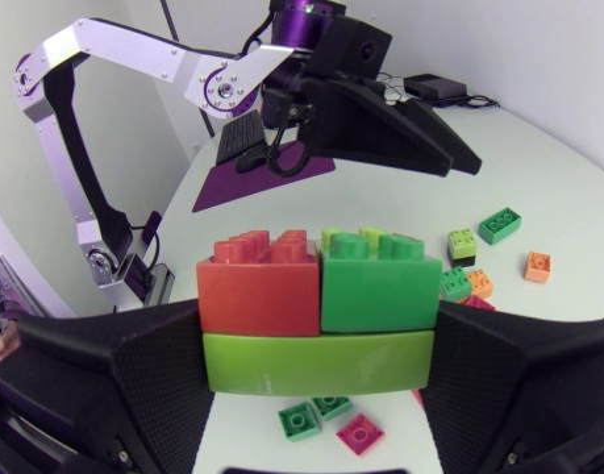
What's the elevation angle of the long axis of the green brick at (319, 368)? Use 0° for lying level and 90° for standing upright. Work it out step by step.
Ends: right (435, 357); left (202, 363)
Axis, left to right (right, down, forward): (1.00, -0.02, -0.03)
Up: (-0.28, -0.74, -0.61)
Result: 14°
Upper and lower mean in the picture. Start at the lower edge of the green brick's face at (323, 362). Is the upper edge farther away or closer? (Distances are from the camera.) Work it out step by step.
Normal (right, down, forward): (-0.03, 0.09, -1.00)
Result: Closer
